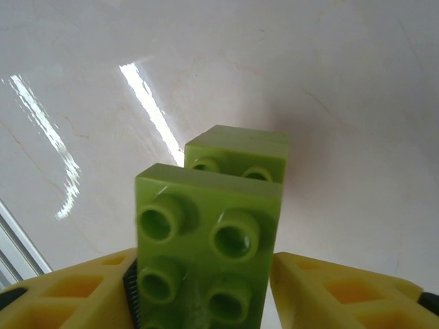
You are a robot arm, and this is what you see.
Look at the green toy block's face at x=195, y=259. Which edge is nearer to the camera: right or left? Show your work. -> Normal (right, down, forward): x=-0.14, y=0.24, z=-0.96
Result: the right edge
